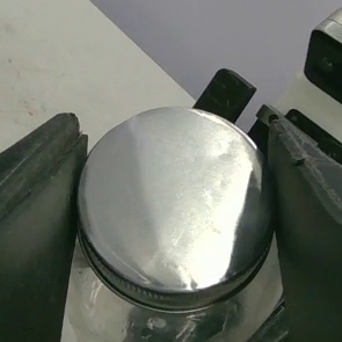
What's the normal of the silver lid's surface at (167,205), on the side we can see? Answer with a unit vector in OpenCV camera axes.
[0.02, -0.45, -0.89]
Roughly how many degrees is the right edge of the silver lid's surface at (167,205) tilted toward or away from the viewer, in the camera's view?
away from the viewer by 1 degree
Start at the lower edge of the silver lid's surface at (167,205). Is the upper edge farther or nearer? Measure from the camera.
farther
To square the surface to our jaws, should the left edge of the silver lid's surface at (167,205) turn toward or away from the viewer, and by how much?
turn it away from the viewer by 4 degrees
